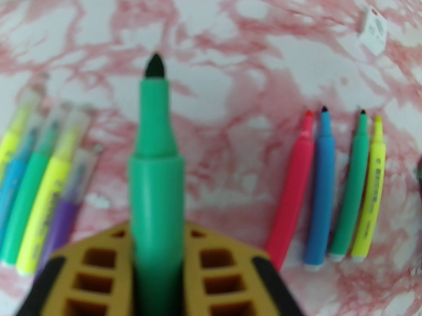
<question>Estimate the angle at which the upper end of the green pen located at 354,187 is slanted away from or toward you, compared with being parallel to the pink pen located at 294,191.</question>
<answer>0 deg</answer>
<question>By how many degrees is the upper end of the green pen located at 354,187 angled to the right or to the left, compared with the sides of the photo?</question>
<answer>10 deg to the right</answer>
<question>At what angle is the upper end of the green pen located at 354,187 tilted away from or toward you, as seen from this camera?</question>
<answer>11 deg away from me</answer>
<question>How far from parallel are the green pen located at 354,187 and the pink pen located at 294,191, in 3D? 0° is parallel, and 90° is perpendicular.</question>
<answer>1 deg</answer>
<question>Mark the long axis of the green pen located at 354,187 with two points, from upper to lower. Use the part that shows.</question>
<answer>361,110 and 335,262</answer>
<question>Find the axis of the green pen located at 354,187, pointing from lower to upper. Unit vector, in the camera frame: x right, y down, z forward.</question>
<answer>(0.27, -0.94, 0.19)</answer>
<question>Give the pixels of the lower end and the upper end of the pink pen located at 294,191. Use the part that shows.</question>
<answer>268,268 and 309,110</answer>
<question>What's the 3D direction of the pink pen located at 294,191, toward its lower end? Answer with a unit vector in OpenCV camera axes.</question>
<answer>(-0.29, 0.94, -0.18)</answer>
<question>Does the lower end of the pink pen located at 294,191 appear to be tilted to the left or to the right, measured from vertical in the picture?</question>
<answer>to the left</answer>
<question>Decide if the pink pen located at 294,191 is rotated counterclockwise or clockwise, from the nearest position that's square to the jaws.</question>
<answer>clockwise</answer>
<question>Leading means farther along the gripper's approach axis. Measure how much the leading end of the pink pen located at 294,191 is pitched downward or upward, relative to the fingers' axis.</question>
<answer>44 deg upward</answer>
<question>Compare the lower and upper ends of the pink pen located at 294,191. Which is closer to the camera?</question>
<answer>the lower end</answer>
